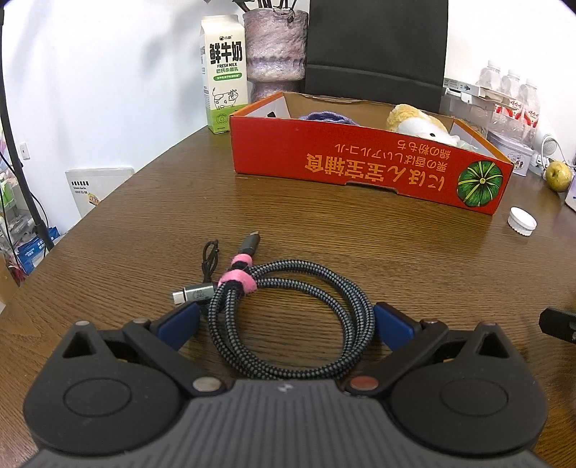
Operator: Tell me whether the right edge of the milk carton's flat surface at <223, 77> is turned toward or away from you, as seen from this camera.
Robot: Away from me.
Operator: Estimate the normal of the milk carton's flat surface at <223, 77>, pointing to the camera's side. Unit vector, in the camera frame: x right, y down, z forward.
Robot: x=0.42, y=0.54, z=-0.73
